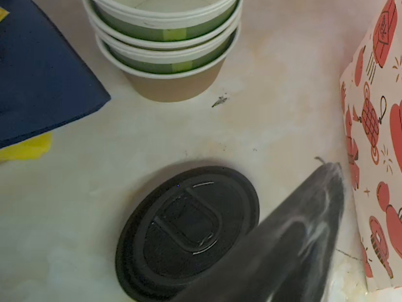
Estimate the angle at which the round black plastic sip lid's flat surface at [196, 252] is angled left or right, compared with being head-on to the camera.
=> 4 degrees right
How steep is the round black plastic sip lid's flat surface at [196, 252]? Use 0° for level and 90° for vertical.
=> 4 degrees
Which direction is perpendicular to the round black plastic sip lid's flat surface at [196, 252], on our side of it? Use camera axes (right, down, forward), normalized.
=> x=0.06, y=-0.27, z=-0.96
